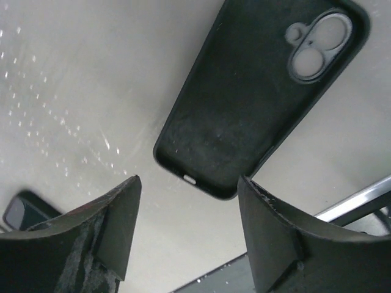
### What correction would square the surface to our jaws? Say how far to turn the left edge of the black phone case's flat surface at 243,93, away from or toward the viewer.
Turn it 13° toward the viewer

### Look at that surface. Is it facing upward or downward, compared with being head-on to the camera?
Down

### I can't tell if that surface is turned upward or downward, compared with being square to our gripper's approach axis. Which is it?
Up

